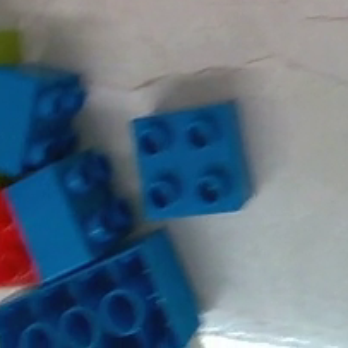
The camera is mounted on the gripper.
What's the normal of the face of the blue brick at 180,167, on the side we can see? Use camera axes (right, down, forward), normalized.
(-0.30, 0.17, -0.94)
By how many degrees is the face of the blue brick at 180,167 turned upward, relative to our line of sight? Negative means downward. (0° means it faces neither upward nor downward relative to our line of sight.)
-10
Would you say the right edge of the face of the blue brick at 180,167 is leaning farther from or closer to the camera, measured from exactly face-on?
Closer
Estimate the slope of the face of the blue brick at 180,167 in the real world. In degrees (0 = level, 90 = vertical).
2°
